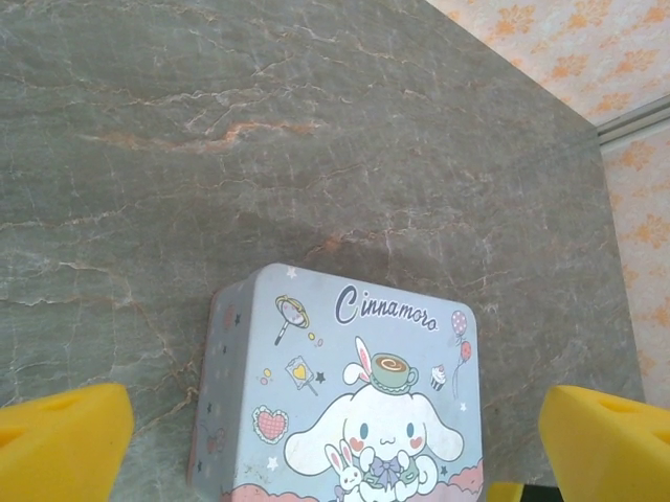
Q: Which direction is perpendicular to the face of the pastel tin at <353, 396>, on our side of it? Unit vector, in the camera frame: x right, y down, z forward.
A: [0.57, -0.22, -0.79]
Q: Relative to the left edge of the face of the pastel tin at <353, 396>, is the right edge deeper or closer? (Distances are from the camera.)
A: Deeper.
